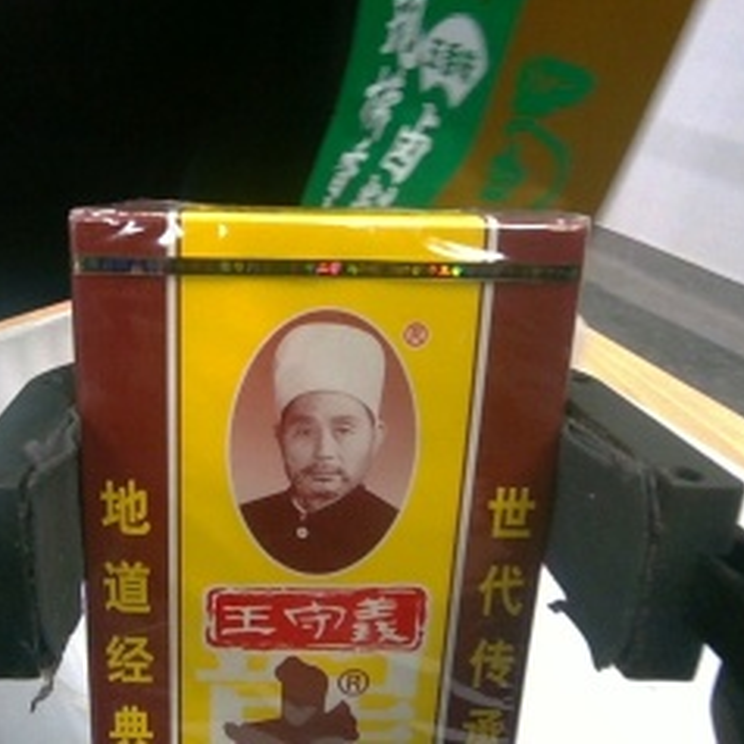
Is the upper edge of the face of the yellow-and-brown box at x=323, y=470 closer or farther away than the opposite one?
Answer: Closer
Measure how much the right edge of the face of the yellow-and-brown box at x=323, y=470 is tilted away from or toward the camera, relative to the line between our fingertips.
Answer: 0°
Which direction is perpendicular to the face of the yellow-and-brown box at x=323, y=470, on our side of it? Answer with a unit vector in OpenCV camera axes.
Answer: x=0.19, y=0.21, z=-0.96
